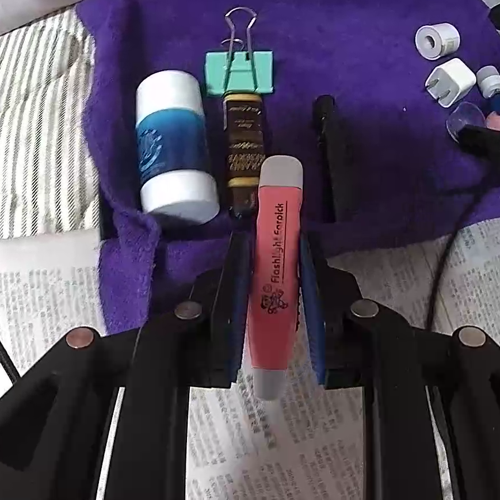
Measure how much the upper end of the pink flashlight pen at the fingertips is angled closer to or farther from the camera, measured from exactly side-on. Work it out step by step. Ends: upper (283, 155); lower (266, 399)
Axis, lower to upper (right, down, forward): [0.08, -0.99, 0.13]
Result: Farther from the camera by 3°
